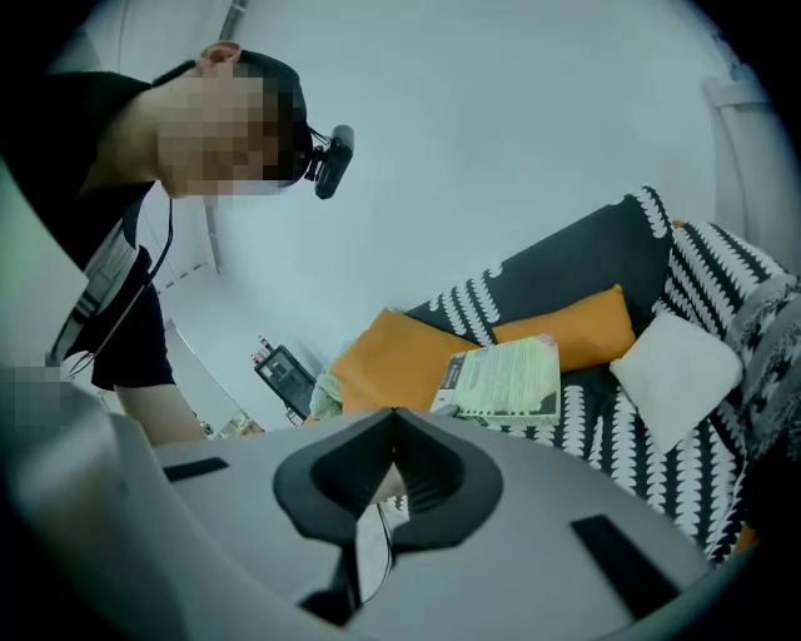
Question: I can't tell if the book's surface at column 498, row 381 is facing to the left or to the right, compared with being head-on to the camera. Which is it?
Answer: To the left

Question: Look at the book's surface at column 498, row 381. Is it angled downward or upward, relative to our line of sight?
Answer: Upward

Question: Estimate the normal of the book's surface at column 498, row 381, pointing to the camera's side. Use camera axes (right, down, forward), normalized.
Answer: (-0.68, -0.68, -0.29)

